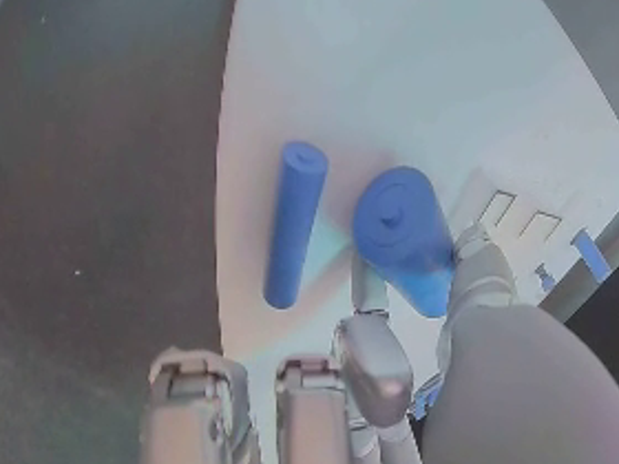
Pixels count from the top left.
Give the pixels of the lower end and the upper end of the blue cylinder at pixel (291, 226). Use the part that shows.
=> (278, 308) and (309, 144)
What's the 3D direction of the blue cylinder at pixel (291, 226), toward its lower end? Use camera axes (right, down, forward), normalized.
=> x=-0.21, y=0.76, z=0.62
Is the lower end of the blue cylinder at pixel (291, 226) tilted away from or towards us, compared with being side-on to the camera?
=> Away.
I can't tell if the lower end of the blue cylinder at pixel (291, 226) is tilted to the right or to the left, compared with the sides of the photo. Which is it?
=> Left.
